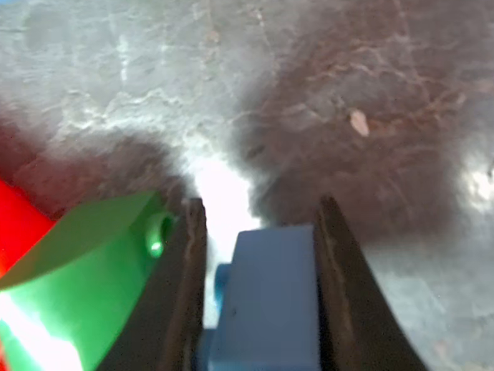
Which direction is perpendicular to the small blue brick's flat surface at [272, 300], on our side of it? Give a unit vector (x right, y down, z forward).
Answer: (-0.09, -0.85, -0.52)
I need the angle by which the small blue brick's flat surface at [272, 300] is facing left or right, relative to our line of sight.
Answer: left by 6 deg
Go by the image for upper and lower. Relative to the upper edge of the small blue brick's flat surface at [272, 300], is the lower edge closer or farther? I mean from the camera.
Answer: closer
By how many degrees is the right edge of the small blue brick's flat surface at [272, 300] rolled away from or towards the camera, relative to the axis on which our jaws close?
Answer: towards the camera by 5 deg
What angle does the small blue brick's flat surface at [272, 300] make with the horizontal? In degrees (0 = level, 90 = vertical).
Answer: 89 deg
